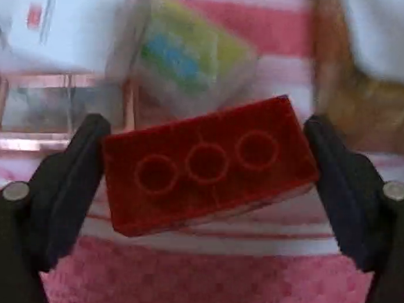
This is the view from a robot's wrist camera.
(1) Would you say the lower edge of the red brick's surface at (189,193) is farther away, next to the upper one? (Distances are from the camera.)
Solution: no
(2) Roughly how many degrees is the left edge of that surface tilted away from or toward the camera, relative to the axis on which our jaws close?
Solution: away from the camera by 1 degree
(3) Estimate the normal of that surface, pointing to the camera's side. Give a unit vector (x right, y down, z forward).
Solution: [-0.01, -0.28, -0.96]
